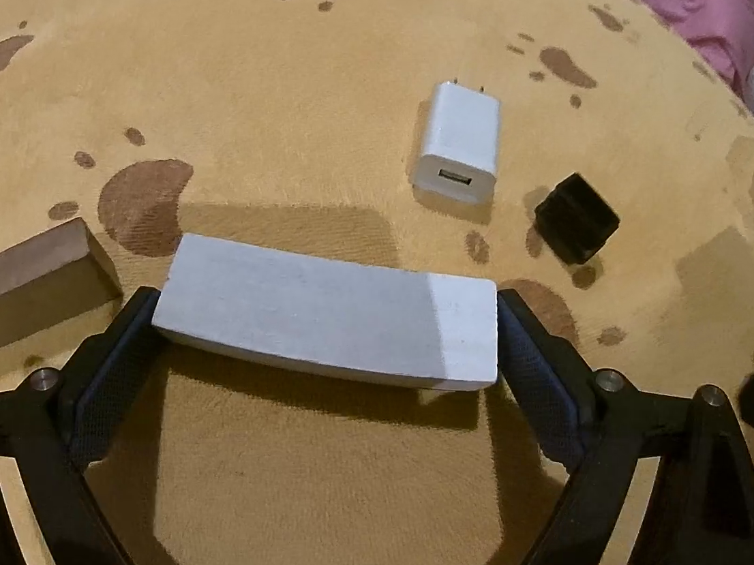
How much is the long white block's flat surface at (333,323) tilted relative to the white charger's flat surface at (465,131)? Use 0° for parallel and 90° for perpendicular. 3°
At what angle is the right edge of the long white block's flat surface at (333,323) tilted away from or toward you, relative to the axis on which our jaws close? Away by 2°
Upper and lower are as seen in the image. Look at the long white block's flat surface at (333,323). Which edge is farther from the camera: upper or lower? Upper
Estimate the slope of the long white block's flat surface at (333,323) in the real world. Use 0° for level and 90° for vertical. 2°
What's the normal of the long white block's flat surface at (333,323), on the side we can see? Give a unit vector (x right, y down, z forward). [0.14, -0.43, -0.89]
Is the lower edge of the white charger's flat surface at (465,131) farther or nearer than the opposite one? Nearer
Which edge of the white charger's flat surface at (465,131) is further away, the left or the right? Right
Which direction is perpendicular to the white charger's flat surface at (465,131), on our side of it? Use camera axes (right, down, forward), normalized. [0.17, -0.38, -0.91]
